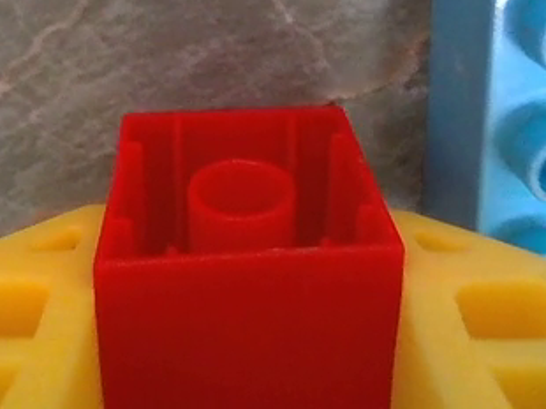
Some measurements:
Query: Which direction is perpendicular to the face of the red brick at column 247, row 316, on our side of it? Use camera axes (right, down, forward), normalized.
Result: (0.11, 0.52, -0.85)
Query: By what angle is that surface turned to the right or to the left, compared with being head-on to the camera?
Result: 6 deg right.
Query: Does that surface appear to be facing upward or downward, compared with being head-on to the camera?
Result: Down.
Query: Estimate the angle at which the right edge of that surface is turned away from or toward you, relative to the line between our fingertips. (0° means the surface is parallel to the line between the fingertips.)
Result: 5 deg away.
